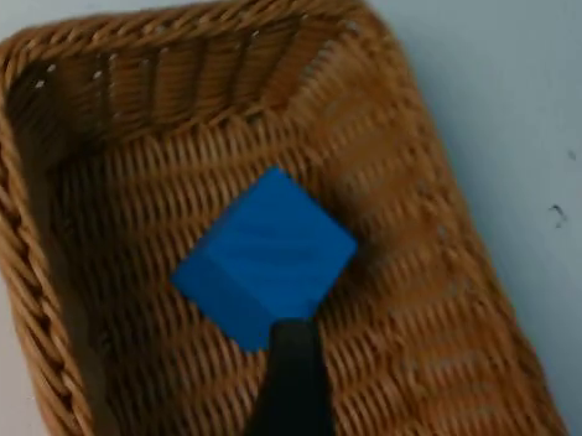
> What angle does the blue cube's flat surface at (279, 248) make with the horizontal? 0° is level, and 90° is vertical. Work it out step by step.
Normal (right, down, forward): (0.37, -0.31, -0.87)
Up: (0.43, -0.29, -0.86)
Result: 4°
